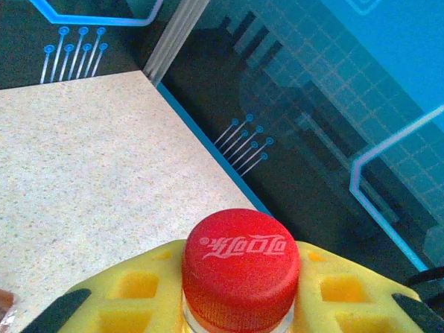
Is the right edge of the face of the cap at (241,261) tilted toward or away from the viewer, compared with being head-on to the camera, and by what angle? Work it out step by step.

Normal (right, down, forward): x=0.02, y=-0.81, z=-0.58
Result: 4 degrees away from the viewer

